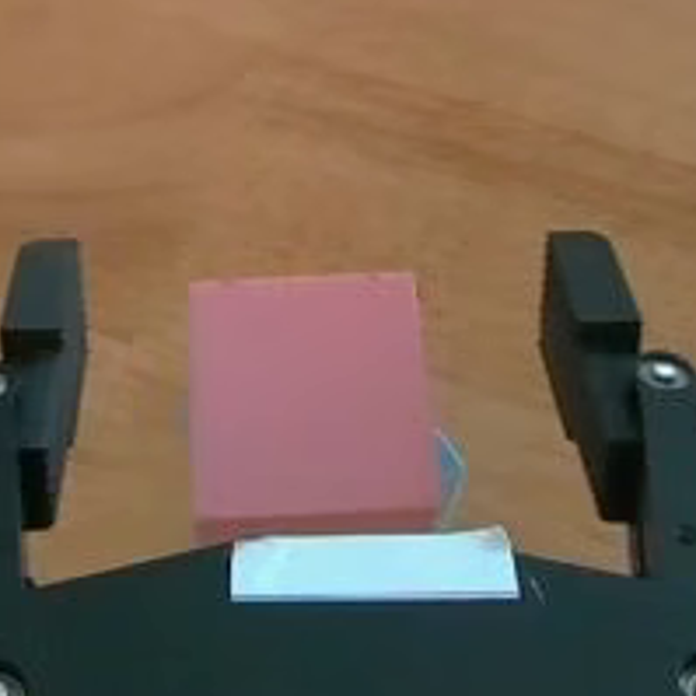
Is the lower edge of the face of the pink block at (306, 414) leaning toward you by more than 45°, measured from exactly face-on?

no

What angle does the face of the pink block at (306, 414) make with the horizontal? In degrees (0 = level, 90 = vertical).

9°

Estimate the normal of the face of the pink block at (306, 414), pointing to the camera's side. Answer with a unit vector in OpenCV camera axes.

[0.00, -0.51, -0.86]

